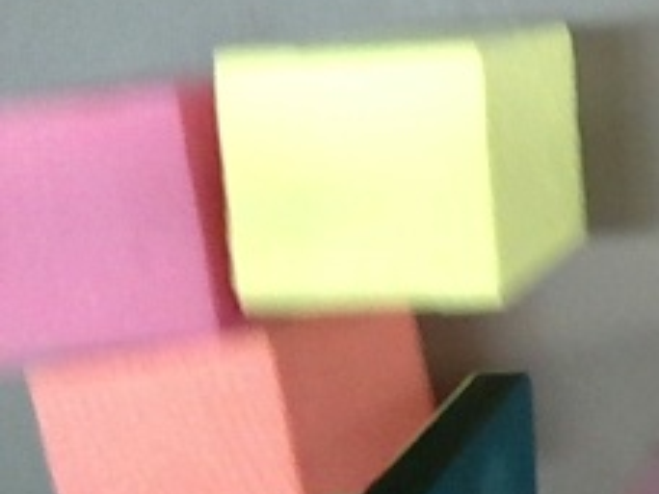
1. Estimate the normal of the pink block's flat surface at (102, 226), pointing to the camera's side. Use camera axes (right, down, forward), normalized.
[-0.50, 0.24, -0.84]
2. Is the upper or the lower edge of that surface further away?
The lower edge
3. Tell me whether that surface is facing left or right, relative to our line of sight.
Left
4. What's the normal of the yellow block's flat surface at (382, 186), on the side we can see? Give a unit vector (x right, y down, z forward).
[-0.48, 0.25, -0.84]
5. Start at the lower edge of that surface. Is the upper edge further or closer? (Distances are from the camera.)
Closer
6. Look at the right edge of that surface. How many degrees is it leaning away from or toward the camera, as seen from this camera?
27 degrees toward the camera
